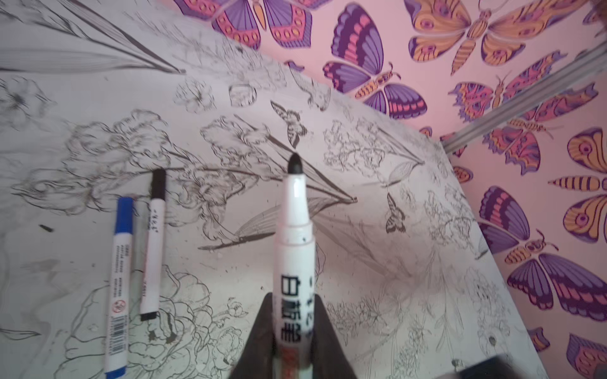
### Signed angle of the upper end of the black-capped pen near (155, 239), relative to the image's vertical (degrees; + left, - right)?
-4

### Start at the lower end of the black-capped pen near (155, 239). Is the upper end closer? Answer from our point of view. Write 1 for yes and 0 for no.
0

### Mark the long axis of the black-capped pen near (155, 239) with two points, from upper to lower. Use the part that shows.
(160, 168) and (150, 319)

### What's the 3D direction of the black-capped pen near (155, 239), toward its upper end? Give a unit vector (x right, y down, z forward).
(-0.21, -0.90, 0.38)

